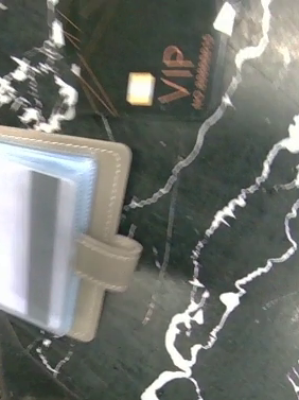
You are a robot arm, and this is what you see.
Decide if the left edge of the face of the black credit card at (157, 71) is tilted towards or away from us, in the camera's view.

Away.

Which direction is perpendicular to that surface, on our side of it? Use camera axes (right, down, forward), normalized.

(-0.15, 0.10, -0.98)

